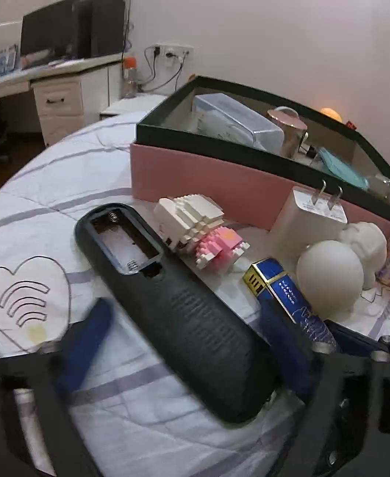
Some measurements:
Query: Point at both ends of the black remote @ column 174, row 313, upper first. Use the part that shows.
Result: column 92, row 209 and column 266, row 407
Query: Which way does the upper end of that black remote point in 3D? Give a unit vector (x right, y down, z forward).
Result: (-0.67, -0.63, 0.40)
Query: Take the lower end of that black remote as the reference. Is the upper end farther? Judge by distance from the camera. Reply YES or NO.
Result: YES
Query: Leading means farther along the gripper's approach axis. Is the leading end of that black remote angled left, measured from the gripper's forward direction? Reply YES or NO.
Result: YES
